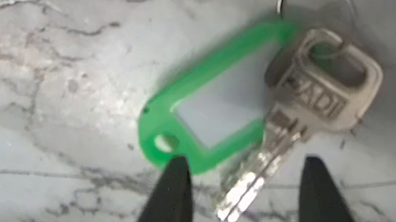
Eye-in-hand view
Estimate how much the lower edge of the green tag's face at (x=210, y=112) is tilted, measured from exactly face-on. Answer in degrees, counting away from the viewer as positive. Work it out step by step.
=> Normal (right, down, forward): (-0.18, 0.46, -0.87)
Result: 28
